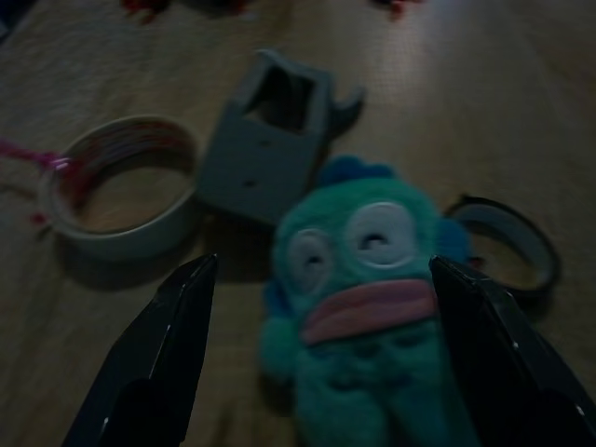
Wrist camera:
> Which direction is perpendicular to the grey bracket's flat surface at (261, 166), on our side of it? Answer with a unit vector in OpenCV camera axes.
(0.00, -0.34, -0.94)
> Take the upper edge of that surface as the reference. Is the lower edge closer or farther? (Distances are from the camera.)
closer
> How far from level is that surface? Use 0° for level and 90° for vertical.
14 degrees
